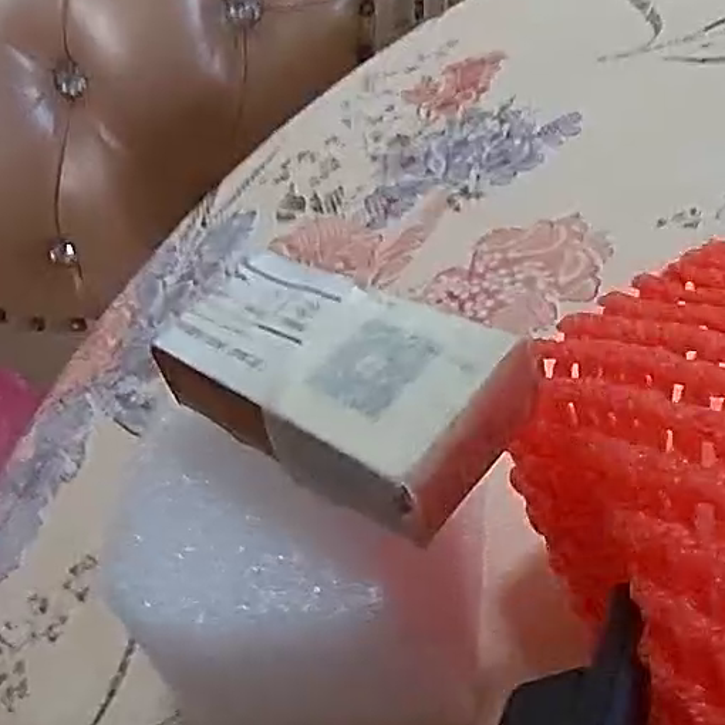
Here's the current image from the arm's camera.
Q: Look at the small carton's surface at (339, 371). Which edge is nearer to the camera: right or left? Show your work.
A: Normal (right, down, forward): [-0.35, -0.66, -0.67]
Result: the right edge
